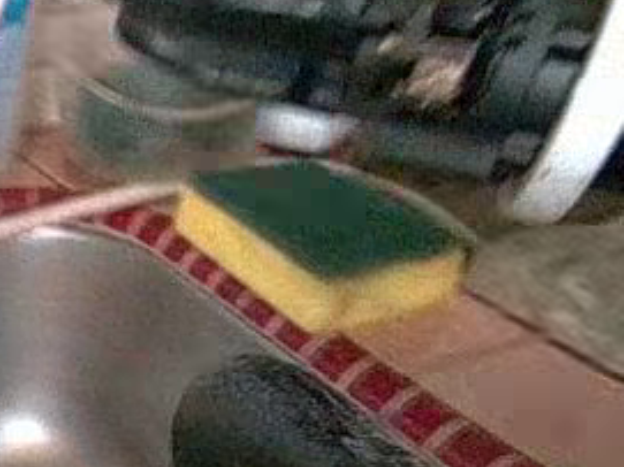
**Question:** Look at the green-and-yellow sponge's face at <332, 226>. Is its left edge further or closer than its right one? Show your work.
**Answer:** Normal (right, down, forward): [0.21, -0.85, -0.48]
Result: Closer

